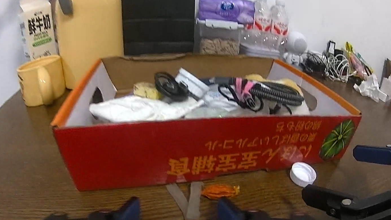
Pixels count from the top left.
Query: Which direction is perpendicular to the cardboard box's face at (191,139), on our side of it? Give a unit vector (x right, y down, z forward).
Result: x=0.23, y=0.50, z=-0.84
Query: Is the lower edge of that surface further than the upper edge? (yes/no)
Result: yes
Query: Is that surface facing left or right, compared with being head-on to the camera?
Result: right
